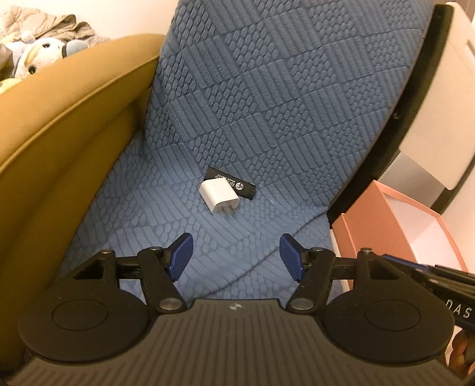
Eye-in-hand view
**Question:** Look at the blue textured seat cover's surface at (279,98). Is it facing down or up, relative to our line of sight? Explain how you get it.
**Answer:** Normal (right, down, forward): x=-0.03, y=0.60, z=-0.80
Result: down

